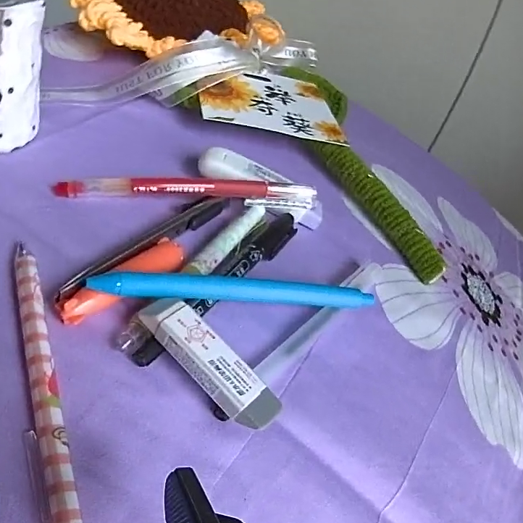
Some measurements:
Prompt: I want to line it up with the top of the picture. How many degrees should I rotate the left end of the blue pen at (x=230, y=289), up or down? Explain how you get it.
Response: Ends: left (x=85, y=283); right (x=373, y=301)
Result: turn it 4° down

